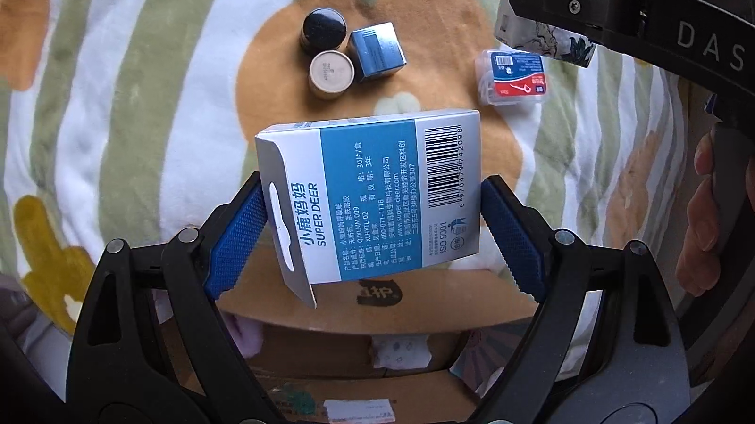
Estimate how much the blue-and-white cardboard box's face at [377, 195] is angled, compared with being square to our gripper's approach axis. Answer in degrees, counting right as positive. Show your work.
Normal (right, down, forward): x=0.21, y=0.34, z=-0.92
Fingers: x=-0.01, y=-0.60, z=0.80
Result: 12
